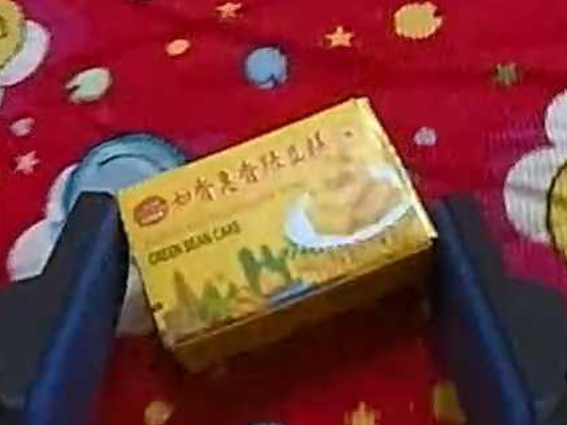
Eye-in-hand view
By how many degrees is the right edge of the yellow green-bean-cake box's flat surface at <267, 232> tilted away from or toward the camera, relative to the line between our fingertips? toward the camera by 11°
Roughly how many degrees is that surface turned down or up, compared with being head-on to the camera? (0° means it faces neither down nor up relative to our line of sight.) up by 20°
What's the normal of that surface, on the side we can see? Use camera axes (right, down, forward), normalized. x=-0.17, y=-0.35, z=-0.92
